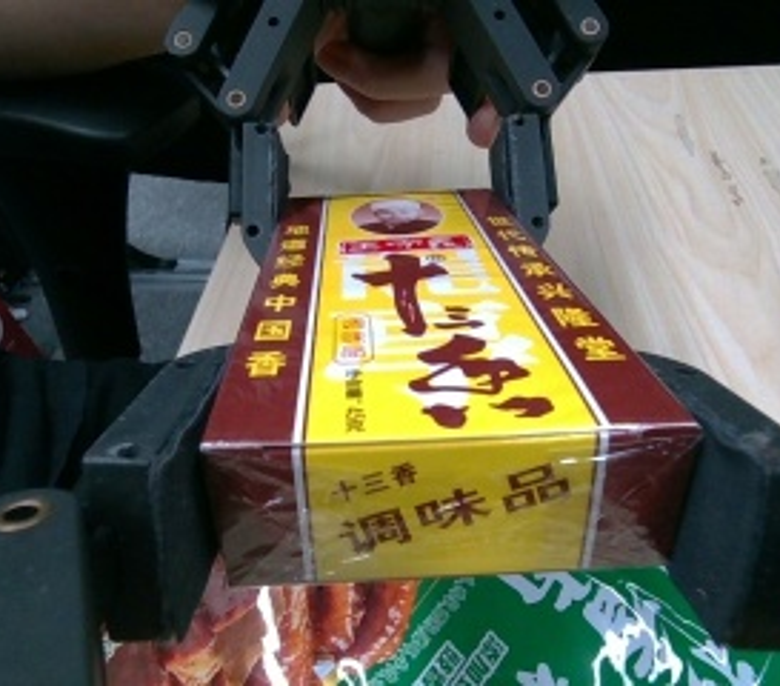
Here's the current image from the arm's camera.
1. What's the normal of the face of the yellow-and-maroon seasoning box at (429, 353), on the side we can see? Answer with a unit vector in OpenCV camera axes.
x=0.00, y=-0.85, z=-0.53
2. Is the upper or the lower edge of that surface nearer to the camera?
Lower.
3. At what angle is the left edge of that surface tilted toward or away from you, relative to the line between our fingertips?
Away by 2 deg.
